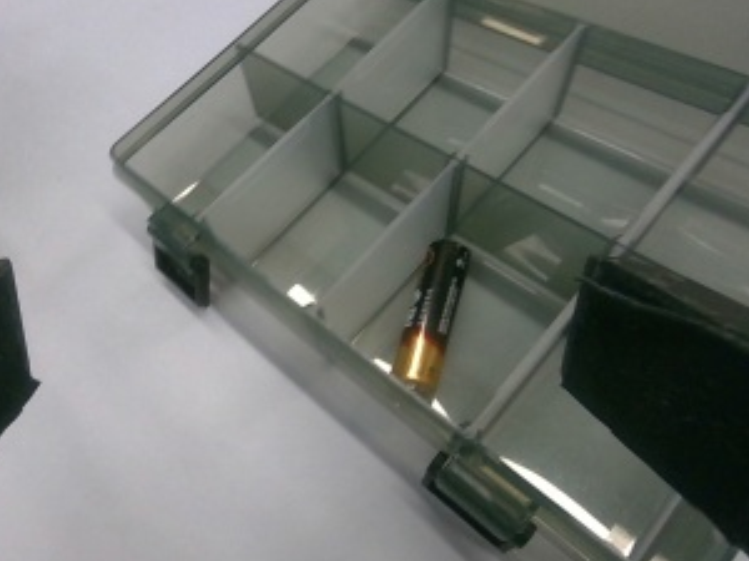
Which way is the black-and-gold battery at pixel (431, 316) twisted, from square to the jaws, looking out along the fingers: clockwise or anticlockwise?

clockwise

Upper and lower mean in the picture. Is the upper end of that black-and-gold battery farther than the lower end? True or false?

true

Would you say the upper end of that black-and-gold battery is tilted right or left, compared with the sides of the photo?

right

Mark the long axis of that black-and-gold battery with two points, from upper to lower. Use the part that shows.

(453, 241) and (409, 390)

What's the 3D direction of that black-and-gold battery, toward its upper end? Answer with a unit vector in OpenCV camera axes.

(0.29, -0.84, 0.45)

